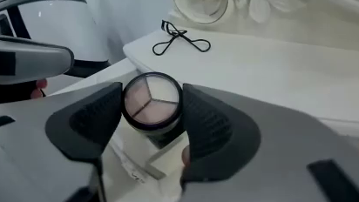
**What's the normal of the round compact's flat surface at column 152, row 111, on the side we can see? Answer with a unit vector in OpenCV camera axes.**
(0.09, -0.09, -0.99)

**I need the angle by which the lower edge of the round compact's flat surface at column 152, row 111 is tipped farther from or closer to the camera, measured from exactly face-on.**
1 degree closer

